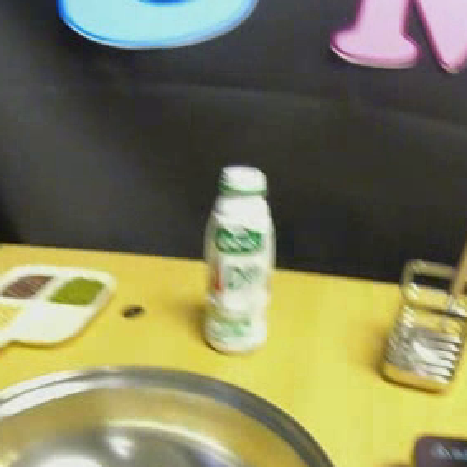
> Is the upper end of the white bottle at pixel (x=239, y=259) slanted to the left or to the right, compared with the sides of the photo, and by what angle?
3° right.
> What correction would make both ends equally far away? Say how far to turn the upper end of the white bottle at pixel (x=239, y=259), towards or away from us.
Turn it 16° away from us.
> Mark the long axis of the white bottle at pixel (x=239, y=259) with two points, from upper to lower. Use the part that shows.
(x=244, y=166) and (x=235, y=352)
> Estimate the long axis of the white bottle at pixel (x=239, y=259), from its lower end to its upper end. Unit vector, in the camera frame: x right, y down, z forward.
[0.04, -0.98, -0.22]
